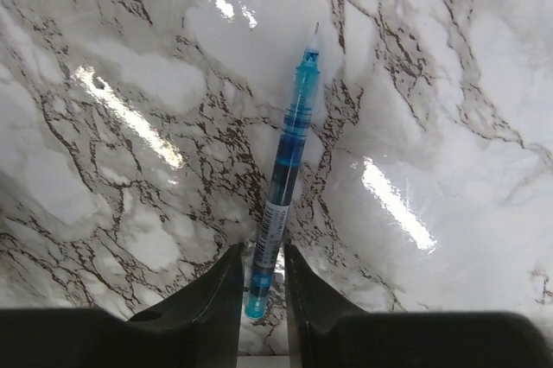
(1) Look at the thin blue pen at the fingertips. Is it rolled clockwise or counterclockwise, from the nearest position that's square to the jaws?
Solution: CW
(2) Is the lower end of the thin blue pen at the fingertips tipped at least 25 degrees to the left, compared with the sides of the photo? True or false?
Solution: false
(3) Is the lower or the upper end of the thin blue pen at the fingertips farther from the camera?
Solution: lower
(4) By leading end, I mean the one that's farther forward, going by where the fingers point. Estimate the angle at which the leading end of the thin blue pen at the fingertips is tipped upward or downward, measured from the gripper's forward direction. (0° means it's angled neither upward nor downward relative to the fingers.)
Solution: 63 degrees up
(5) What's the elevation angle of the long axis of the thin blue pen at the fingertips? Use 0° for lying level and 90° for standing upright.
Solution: 1 degree
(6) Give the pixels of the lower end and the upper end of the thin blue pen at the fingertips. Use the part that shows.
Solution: (250, 318) and (319, 26)
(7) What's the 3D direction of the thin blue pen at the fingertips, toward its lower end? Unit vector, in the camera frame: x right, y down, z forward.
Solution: (-0.21, 0.93, 0.31)
